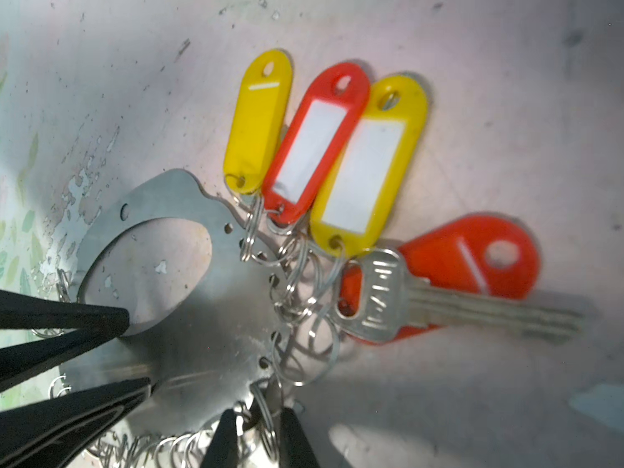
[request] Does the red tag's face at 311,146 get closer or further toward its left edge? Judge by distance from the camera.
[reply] further
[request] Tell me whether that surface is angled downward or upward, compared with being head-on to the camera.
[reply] up
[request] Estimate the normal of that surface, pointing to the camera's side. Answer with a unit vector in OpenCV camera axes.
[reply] [-0.45, -0.17, -0.88]
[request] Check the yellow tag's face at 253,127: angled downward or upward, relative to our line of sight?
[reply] up
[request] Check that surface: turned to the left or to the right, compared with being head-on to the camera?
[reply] left
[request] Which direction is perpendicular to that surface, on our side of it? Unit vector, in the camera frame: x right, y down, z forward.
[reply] [-0.38, -0.16, -0.91]
